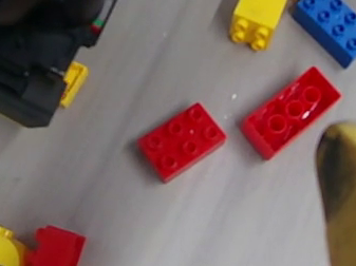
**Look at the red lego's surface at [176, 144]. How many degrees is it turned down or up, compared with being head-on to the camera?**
16° up

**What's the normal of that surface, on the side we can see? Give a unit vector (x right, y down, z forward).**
x=-0.02, y=-0.29, z=-0.96

